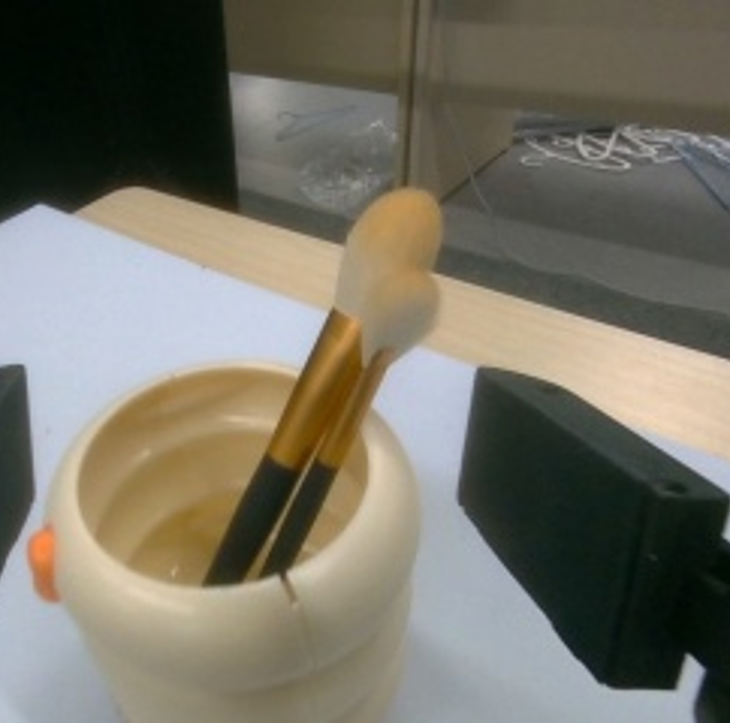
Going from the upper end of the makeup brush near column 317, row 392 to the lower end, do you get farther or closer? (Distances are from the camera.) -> Farther.
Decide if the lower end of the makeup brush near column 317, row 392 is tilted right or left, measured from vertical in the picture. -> Left.
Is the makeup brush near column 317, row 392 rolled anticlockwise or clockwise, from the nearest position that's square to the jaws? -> Clockwise.
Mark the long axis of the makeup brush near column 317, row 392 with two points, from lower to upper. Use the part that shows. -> column 224, row 592 and column 411, row 187
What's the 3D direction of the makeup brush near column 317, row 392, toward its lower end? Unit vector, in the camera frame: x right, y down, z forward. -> (-0.41, 0.89, 0.21)
